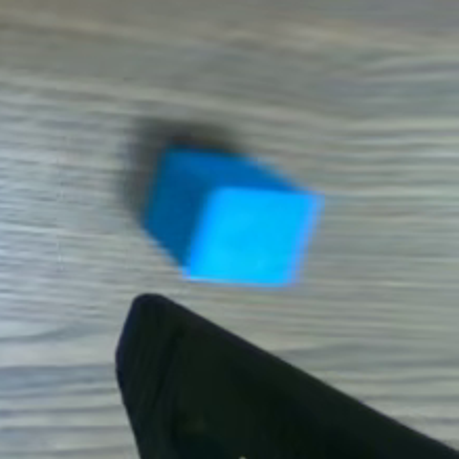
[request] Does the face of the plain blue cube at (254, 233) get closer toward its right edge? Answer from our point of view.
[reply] no
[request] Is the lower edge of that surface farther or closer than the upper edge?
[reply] farther
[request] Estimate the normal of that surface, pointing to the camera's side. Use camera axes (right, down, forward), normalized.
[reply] (0.46, 0.41, -0.79)
